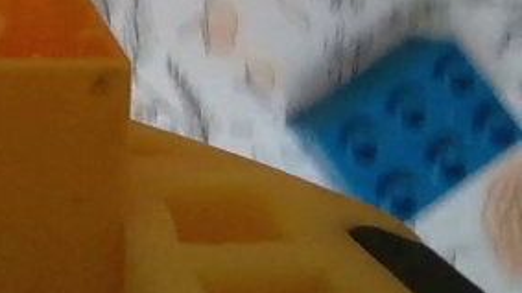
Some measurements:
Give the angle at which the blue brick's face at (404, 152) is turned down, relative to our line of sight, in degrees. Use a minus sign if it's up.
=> 11
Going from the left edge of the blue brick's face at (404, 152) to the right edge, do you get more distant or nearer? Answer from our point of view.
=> more distant
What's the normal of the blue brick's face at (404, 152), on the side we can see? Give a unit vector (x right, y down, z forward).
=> (0.36, 0.18, -0.91)
